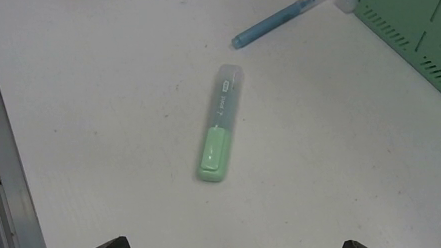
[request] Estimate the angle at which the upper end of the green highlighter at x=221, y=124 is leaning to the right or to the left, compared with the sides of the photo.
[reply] right by 10°
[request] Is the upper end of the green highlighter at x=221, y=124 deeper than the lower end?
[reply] yes
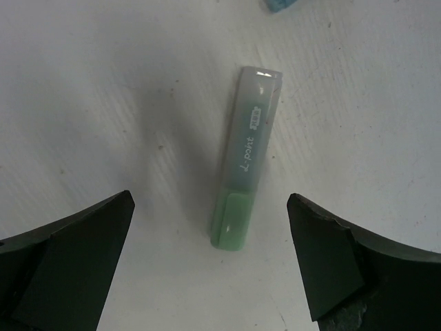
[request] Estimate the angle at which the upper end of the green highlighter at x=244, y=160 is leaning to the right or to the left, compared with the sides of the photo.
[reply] right by 13°
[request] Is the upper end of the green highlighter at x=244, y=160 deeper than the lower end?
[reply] no
